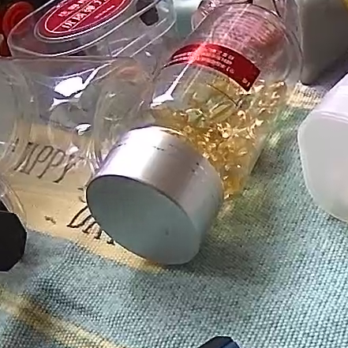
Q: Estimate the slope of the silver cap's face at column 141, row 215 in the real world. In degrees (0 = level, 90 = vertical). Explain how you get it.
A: Normal (right, down, forward): [-0.44, 0.63, -0.64]
Up: [-0.27, -0.73, -0.63]
Result: 86 deg
